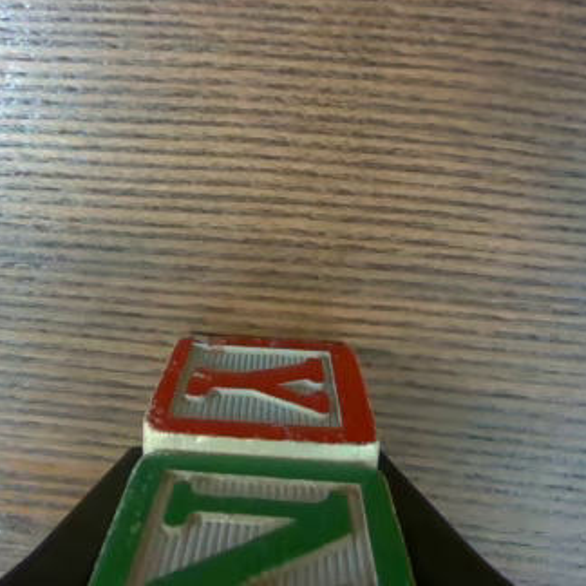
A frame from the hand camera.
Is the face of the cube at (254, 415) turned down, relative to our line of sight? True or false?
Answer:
False
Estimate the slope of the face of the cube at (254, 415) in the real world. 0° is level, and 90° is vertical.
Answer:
90 deg
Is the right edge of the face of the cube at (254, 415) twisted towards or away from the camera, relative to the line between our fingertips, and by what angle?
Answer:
Away by 3 deg
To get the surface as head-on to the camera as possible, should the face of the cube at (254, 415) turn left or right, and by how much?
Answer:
Turn it left by 7 deg
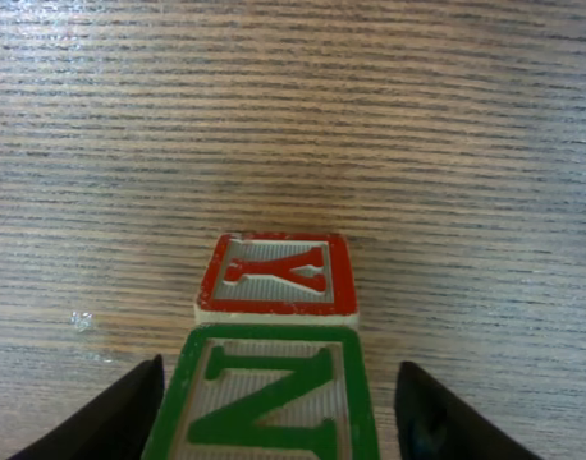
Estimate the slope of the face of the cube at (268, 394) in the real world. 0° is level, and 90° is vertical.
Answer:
86 deg
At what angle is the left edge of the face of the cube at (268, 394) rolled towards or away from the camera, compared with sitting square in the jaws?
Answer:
Away by 1 deg
